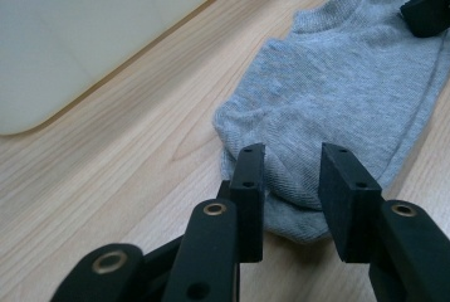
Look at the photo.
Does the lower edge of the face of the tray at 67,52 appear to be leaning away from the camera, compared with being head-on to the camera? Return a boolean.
True
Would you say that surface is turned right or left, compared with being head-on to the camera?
Right.
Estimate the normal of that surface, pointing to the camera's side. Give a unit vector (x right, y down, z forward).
(0.74, 0.49, -0.46)
